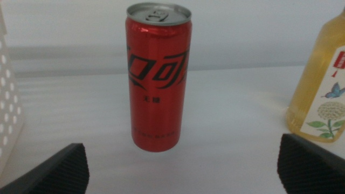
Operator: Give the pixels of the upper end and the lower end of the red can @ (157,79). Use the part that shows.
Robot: (159,3) and (155,151)
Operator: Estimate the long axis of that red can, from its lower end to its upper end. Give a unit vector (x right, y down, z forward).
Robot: (0.06, -0.80, -0.59)
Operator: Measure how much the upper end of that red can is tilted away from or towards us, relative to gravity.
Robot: 0 degrees.
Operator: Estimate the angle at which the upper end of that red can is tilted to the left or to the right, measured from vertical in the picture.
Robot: Right by 2 degrees.
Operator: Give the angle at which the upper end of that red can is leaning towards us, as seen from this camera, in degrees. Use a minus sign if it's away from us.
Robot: 36
